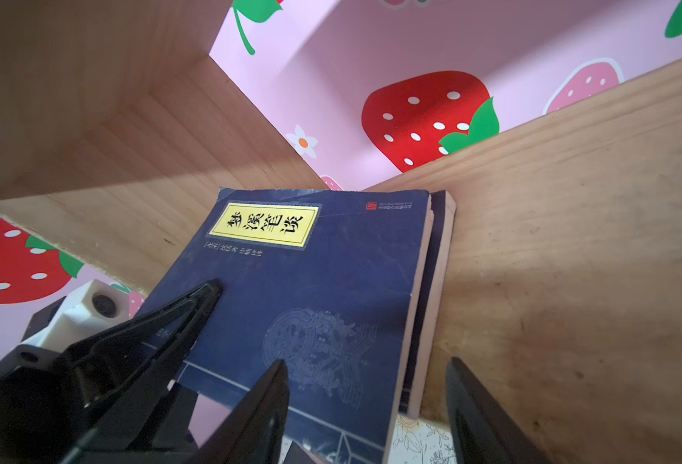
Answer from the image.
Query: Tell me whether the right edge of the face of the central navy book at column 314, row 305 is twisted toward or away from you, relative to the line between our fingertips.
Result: Toward.
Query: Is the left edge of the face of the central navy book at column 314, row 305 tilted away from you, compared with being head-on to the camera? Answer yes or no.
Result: Yes.
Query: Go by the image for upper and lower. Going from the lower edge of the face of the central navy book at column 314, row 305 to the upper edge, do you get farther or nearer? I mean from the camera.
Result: Farther.
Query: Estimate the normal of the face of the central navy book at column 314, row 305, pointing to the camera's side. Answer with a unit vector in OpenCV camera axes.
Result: x=-0.33, y=-0.58, z=-0.74
